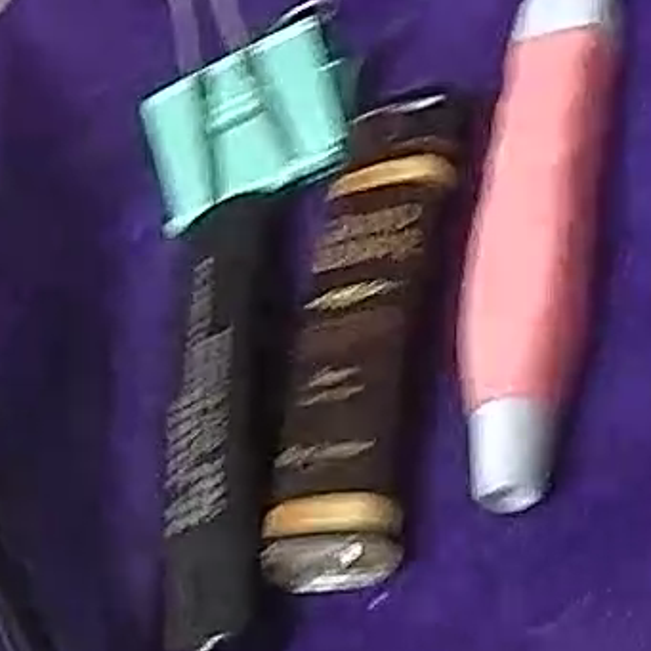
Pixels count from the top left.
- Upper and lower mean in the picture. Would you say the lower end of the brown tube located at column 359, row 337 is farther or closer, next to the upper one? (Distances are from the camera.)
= closer
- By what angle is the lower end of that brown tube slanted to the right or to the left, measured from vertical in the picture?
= 10 degrees to the left
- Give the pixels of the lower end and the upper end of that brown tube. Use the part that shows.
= column 325, row 597 and column 420, row 83
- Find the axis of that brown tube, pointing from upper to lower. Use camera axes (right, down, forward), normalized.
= [-0.20, 0.86, -0.47]
